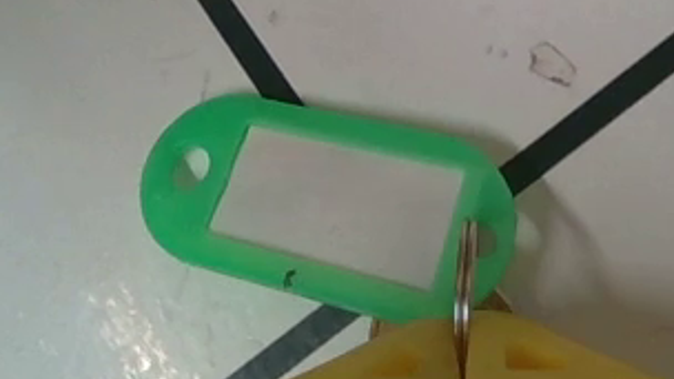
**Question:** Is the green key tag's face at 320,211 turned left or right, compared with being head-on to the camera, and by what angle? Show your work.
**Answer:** Normal (right, down, forward): (-0.31, -0.12, -0.94)
Result: 19 deg left

